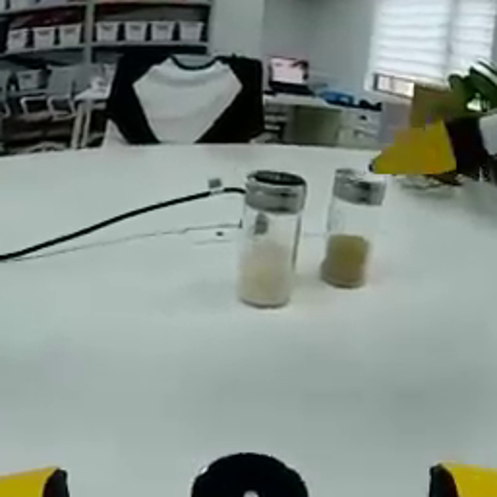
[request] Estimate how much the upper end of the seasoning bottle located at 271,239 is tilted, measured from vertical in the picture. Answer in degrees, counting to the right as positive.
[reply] 7
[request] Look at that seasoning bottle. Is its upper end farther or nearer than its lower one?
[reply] Nearer.
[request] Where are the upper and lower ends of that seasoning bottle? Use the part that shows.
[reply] 279,171 and 263,307
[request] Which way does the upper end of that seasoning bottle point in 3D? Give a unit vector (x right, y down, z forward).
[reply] x=0.08, y=-0.90, z=-0.43
